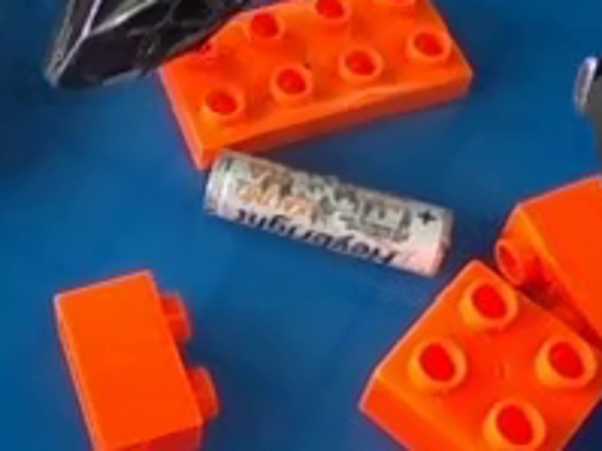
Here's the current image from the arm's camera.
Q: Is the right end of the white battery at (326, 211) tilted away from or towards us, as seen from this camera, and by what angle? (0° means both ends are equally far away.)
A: 1° towards us
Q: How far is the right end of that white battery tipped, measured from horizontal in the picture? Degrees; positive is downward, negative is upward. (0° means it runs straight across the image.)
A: 15
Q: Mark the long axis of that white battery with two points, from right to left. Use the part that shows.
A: (449, 245) and (208, 179)
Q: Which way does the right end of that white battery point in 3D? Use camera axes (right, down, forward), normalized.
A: x=0.96, y=0.26, z=-0.03
